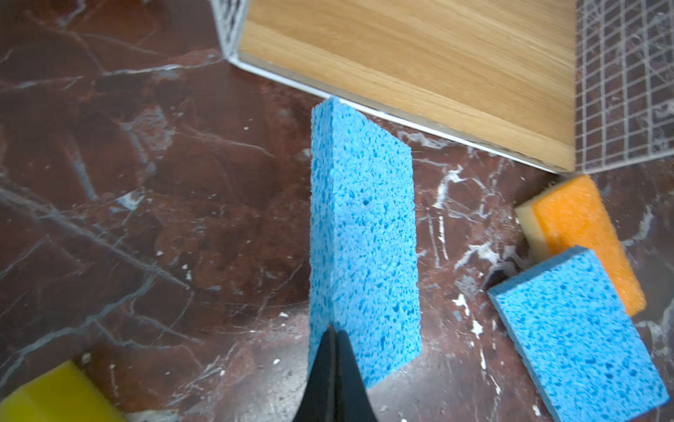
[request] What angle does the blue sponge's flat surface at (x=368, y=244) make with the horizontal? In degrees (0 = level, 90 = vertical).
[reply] 29 degrees
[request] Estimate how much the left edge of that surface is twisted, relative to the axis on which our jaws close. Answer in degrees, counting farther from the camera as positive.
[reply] -42
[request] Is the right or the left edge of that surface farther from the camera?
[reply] the right edge
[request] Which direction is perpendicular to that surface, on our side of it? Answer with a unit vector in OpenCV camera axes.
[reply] x=0.69, y=-0.12, z=-0.72
